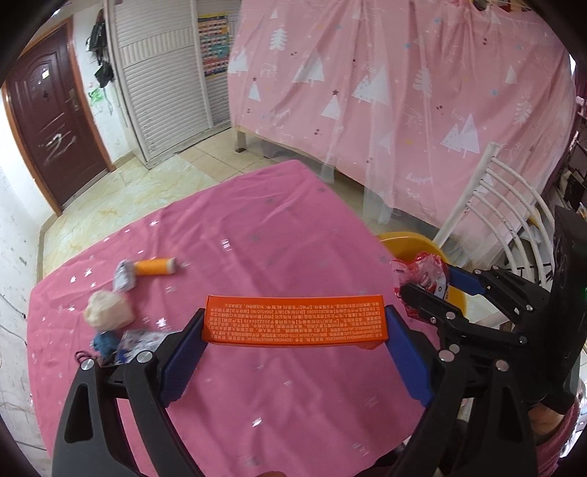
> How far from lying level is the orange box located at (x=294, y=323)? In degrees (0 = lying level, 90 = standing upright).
0 deg
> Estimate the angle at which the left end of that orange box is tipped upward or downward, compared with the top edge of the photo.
0 deg
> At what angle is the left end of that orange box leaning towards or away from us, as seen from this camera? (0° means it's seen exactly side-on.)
1 deg towards
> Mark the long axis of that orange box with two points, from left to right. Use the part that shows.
(x=202, y=319) and (x=386, y=318)
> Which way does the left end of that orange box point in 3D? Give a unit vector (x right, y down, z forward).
(-1.00, 0.00, -0.02)
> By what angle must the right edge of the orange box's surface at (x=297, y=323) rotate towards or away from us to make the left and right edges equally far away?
Turn it 2 deg towards us
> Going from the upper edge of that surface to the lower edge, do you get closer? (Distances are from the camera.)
Yes
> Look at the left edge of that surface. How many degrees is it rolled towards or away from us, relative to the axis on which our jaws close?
0 deg
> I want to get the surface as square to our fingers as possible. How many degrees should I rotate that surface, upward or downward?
Turn it 45 deg down
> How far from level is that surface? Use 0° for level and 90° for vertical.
7 deg
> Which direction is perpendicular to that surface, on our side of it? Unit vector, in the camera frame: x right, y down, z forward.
(0.01, -0.54, -0.84)
